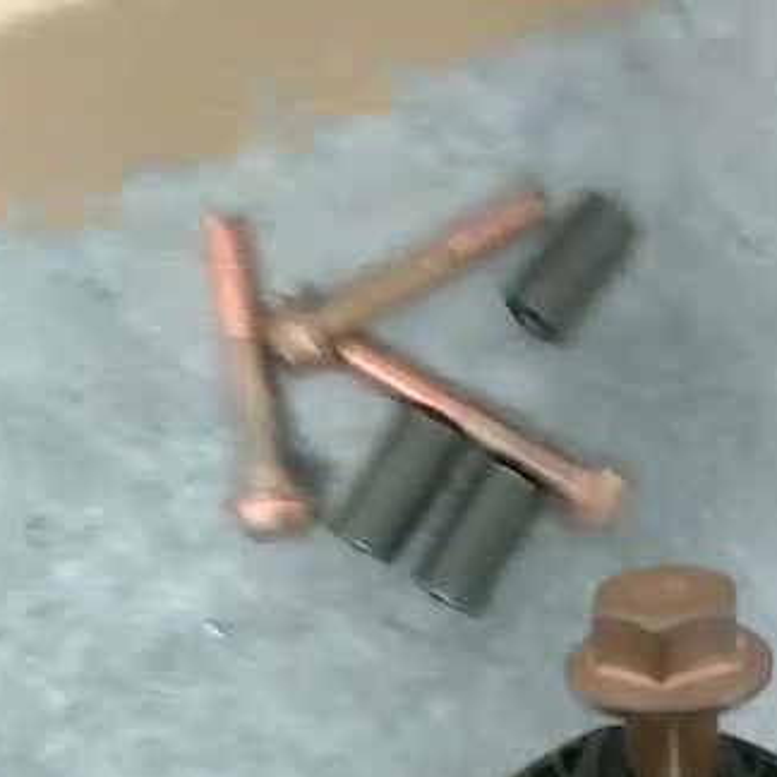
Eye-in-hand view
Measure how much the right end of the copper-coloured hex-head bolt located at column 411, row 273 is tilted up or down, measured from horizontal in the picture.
up by 30°
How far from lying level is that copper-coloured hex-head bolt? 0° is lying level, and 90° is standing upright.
6°
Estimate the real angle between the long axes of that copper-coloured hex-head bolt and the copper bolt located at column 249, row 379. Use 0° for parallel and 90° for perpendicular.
64°
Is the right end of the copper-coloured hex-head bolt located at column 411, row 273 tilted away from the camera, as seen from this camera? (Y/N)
Y
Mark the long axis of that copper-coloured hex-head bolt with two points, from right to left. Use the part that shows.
column 544, row 198 and column 274, row 351
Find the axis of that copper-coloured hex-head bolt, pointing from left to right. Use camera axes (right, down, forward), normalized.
(0.83, -0.53, 0.17)
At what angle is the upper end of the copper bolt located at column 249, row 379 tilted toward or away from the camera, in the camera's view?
away by 22°
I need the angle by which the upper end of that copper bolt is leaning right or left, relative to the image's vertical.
left by 10°
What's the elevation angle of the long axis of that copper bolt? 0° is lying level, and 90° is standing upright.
7°
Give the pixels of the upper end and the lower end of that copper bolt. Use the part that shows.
column 220, row 211 and column 276, row 536
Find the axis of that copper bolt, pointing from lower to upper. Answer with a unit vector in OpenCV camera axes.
(-0.14, -0.93, 0.35)
